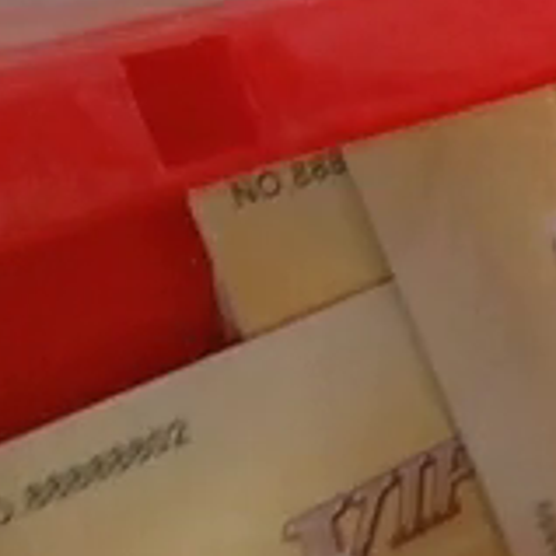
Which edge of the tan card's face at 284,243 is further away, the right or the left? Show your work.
Normal (right, down, forward): x=0.38, y=0.14, z=-0.91
Result: Right.
